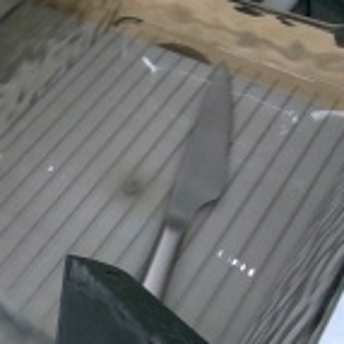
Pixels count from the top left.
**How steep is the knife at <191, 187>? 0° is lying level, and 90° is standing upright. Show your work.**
Ends: upper <238, 68>; lower <149, 294>
Axis, lower to upper (right, down, forward): (0.24, -0.66, 0.71)
Up: (0.27, -0.65, -0.72)
Result: 1°

